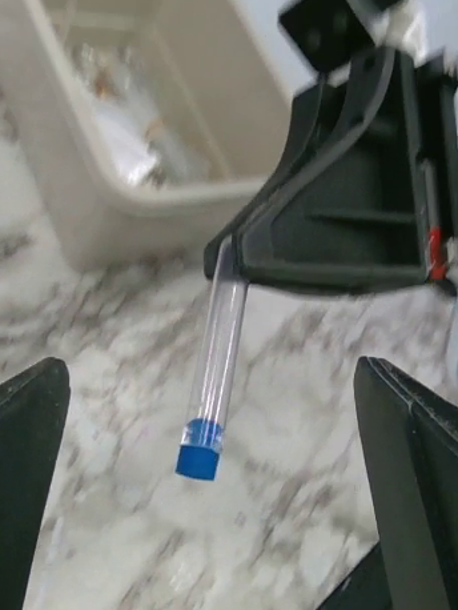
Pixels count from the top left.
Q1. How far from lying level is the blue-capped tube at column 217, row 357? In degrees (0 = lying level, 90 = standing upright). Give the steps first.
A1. Ends: upper column 236, row 240; lower column 197, row 479
Axis, lower to upper (right, down, forward): x=0.14, y=-0.88, z=0.45
Up: x=0.49, y=-0.42, z=-0.76
Result: 5°

